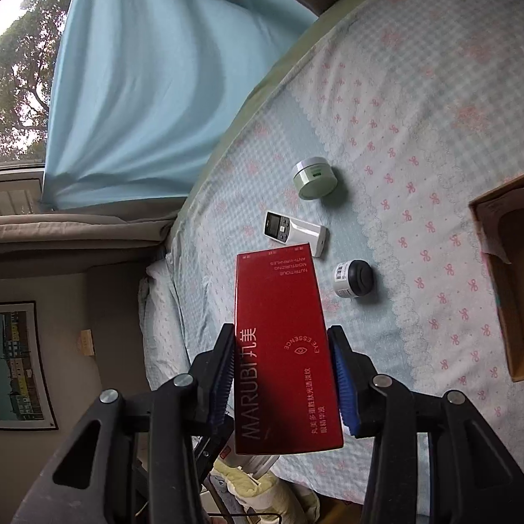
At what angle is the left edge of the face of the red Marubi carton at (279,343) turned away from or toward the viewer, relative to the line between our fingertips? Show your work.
Normal (right, down, forward): (-0.20, -0.62, -0.76)
Line between the fingertips: (1.00, 0.00, -0.07)
Result: 9° away
